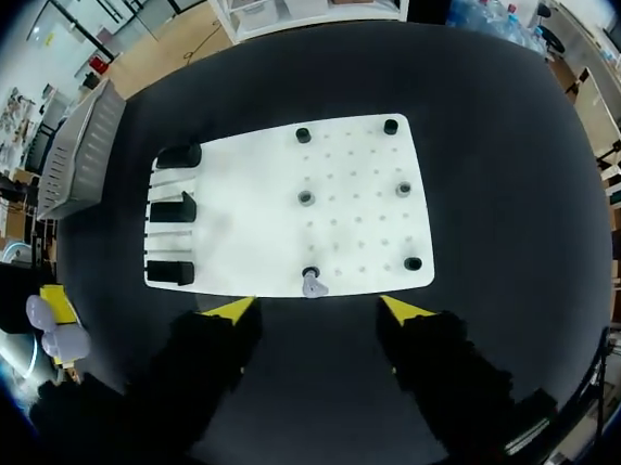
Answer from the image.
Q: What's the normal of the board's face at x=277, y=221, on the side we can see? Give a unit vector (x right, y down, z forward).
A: (-0.18, -0.11, -0.98)
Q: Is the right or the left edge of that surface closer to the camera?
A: the right edge
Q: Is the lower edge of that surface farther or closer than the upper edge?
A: closer
